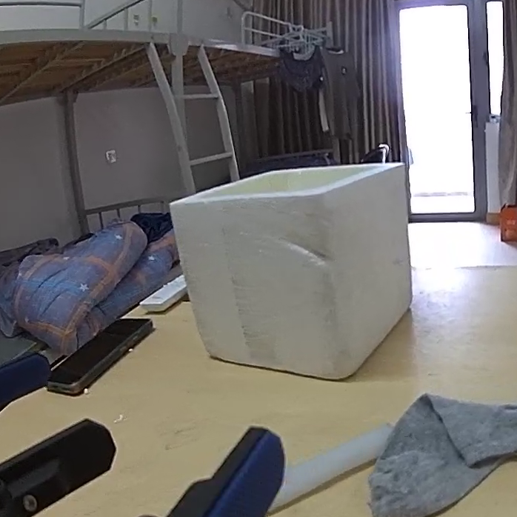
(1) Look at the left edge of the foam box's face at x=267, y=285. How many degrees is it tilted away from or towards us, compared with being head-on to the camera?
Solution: 39° away from us
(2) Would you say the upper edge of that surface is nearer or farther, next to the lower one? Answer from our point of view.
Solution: nearer
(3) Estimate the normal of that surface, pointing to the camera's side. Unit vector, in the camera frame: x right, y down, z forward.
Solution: [-0.60, 0.32, -0.73]
